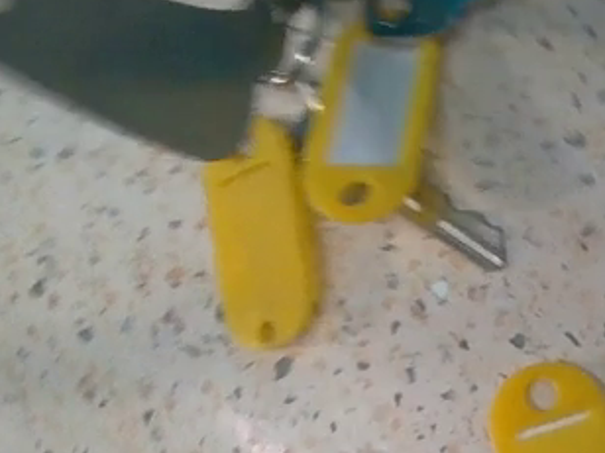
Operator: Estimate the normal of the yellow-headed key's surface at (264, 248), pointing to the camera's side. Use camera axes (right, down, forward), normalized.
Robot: [-0.50, -0.26, -0.83]
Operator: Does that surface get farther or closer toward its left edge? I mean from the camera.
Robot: farther
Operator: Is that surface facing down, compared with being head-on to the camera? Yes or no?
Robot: no
